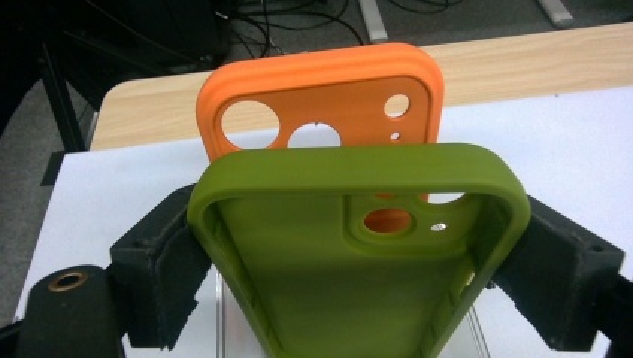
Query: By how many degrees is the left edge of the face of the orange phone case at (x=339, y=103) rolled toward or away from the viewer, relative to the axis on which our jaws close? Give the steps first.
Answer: Normal (right, down, forward): x=0.05, y=0.61, z=-0.79
Line between the fingertips: x=1.00, y=0.00, z=0.00
Result: 3 degrees toward
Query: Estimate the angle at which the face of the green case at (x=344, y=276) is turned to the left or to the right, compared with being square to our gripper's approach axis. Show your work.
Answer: Normal (right, down, forward): x=-0.02, y=0.64, z=-0.77
Fingers: x=0.00, y=-0.30, z=0.95
Result: 1 degree left
